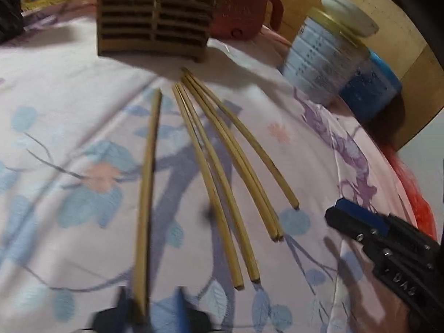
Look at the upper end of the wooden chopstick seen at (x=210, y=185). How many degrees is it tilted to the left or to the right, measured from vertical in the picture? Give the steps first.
Ends: upper (x=172, y=85); lower (x=238, y=289)
Result: to the left by 18°

